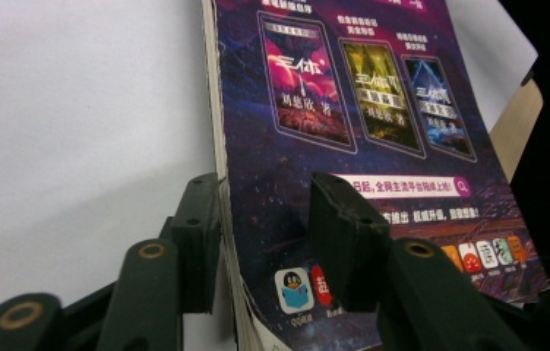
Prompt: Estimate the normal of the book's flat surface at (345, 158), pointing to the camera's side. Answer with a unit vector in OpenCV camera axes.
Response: x=0.42, y=-0.33, z=-0.84

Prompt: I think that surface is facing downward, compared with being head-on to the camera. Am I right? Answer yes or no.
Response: No

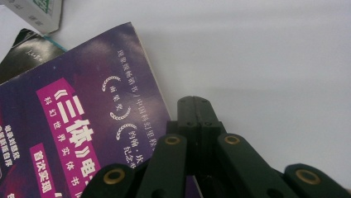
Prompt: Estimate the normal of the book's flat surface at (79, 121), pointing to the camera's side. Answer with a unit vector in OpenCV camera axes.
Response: x=-0.16, y=-0.21, z=-0.96

